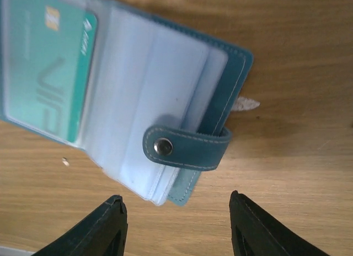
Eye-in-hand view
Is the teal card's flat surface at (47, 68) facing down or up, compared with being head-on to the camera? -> down
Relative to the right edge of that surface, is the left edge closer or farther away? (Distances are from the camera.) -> farther away
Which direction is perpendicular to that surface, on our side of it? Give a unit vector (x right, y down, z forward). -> x=-0.24, y=0.32, z=-0.92
